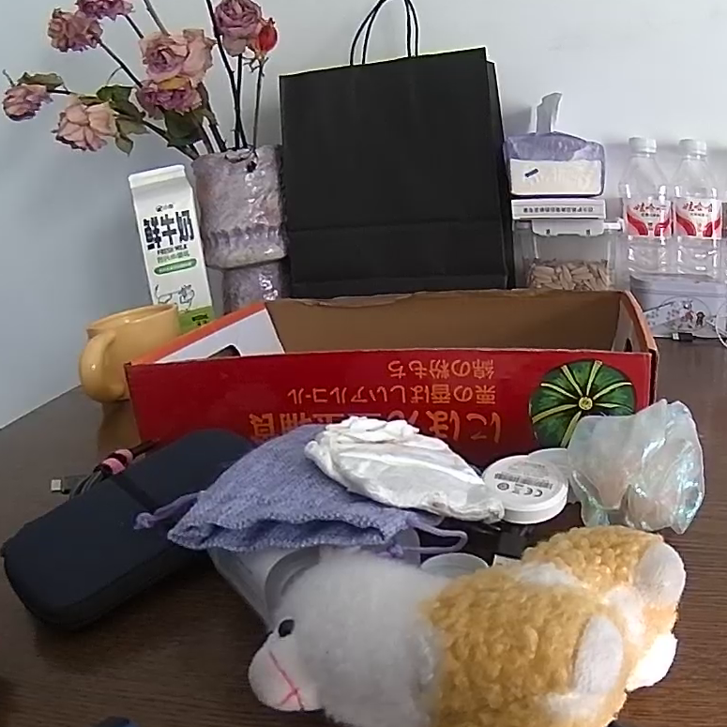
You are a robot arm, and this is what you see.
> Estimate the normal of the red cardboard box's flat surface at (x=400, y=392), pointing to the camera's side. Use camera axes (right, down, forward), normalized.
[-0.28, 0.29, -0.92]
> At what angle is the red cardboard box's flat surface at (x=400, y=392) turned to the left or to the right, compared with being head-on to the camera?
14 degrees left.
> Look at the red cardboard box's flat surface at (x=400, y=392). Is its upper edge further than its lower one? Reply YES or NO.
NO
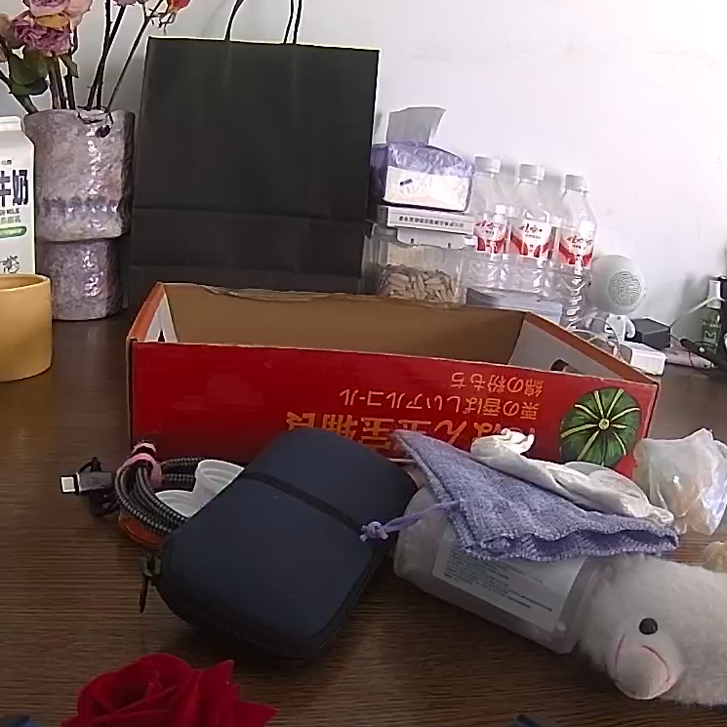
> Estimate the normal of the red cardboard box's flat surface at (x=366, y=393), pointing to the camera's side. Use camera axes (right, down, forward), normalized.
[0.18, 0.30, -0.94]
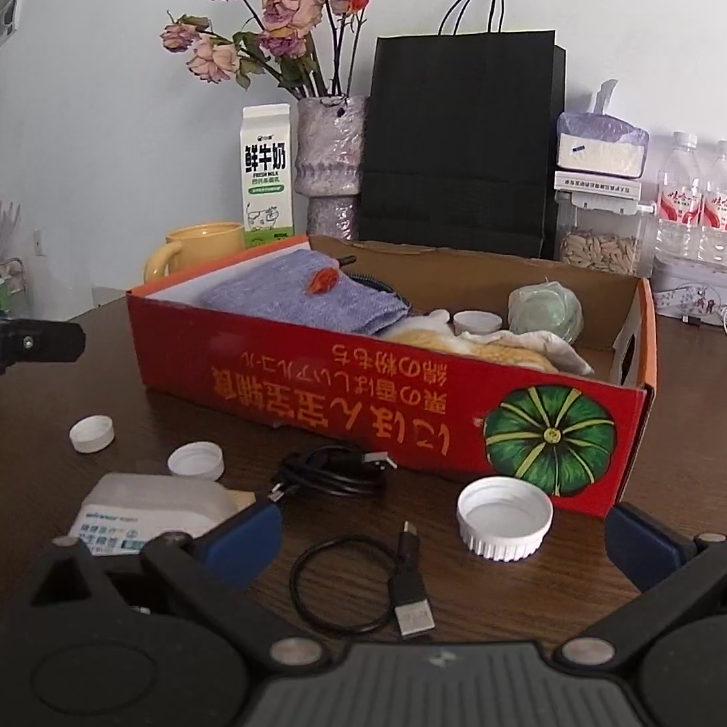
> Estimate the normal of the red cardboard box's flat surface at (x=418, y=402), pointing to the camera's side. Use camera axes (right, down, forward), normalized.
[-0.48, 0.40, -0.78]
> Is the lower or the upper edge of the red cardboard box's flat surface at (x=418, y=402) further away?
Lower.
